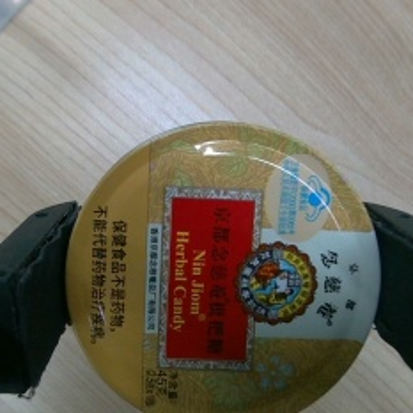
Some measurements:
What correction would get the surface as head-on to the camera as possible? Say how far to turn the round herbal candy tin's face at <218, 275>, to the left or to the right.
Turn it 4 degrees left.
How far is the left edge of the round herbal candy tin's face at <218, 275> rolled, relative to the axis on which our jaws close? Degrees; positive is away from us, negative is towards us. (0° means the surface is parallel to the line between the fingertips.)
1
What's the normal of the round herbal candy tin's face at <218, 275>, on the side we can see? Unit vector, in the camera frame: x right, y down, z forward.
(0.05, 0.07, -1.00)
